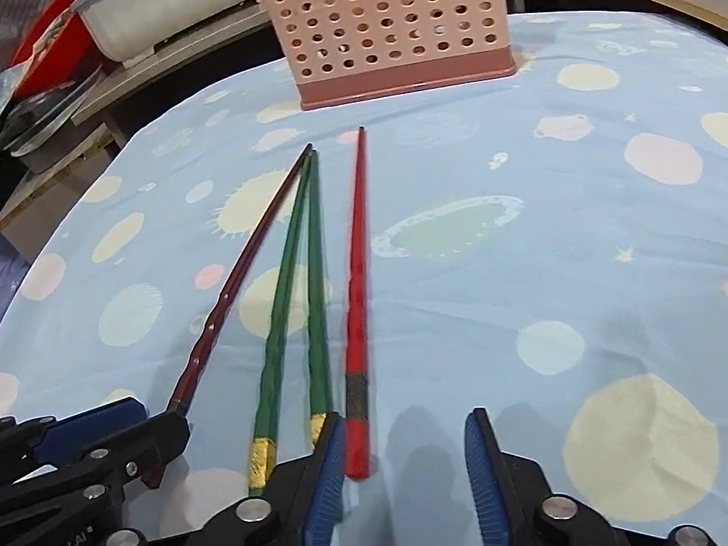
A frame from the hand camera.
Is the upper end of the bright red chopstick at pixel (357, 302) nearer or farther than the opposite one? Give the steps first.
Ends: upper (362, 126); lower (357, 479)
Axis, lower to upper (right, down, forward): (0.00, -0.69, 0.72)
Result: Farther
